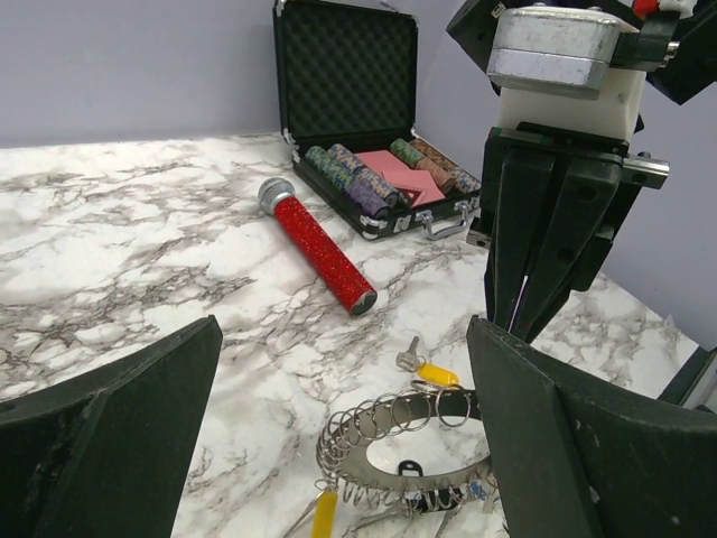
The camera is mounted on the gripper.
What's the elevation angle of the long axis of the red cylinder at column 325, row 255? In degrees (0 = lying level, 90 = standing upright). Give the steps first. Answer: Ends: upper column 281, row 200; lower column 368, row 309
Axis, lower to upper (right, down, forward): (-0.55, -0.66, 0.50)
Up: (0.27, -0.73, -0.63)
Result: 1 degree
